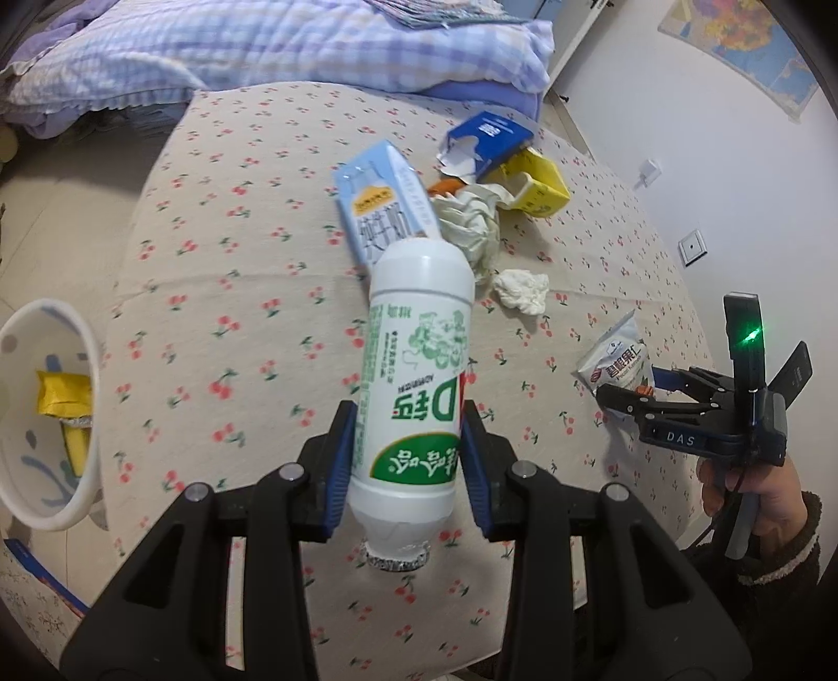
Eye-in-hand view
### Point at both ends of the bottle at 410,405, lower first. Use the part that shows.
393,571 and 424,238

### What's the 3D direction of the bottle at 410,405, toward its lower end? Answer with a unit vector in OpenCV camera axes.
[-0.08, 0.98, -0.16]

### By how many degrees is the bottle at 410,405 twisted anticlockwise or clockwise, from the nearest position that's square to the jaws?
6 degrees clockwise.

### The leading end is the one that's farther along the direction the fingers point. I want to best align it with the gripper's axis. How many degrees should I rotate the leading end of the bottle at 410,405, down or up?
Turn it 64 degrees down.

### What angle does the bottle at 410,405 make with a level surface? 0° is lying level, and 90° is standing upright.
15 degrees.

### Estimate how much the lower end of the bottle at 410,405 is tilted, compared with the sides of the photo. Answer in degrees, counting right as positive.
-5

